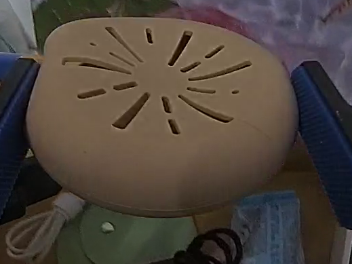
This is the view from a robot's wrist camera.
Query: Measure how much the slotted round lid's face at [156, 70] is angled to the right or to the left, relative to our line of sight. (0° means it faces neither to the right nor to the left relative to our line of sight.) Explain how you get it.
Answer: Normal (right, down, forward): (0.05, -0.59, -0.81)
Result: 1° right
